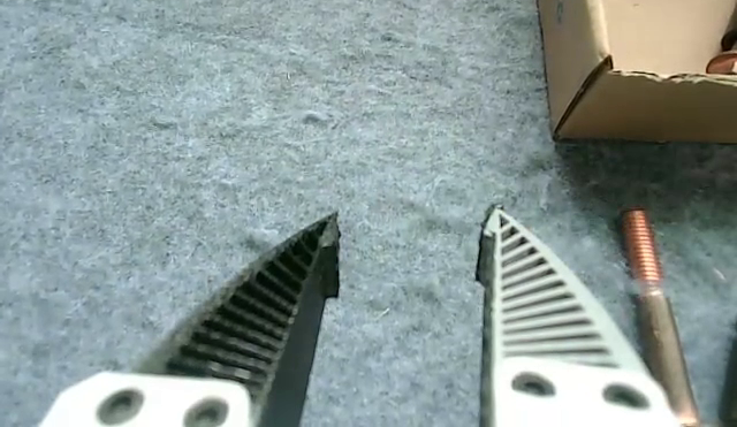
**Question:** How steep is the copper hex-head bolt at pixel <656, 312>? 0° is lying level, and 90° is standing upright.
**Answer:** 5°

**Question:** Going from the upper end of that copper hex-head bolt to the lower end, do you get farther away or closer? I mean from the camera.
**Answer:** closer

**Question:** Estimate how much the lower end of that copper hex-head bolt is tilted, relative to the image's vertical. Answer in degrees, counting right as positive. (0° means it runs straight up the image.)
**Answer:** 13

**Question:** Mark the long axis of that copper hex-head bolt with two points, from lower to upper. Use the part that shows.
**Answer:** <680, 426> and <632, 209>

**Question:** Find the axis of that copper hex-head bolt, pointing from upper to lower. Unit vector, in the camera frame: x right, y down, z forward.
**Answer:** (-0.03, 0.93, -0.38)

